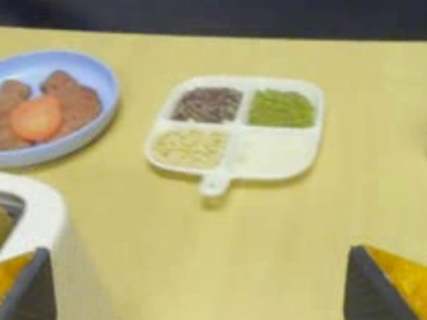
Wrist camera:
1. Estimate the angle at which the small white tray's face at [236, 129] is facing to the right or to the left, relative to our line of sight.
To the left by 5 degrees
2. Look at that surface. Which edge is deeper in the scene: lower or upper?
The upper edge
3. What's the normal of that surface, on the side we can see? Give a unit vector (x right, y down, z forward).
(-0.08, -0.72, -0.69)
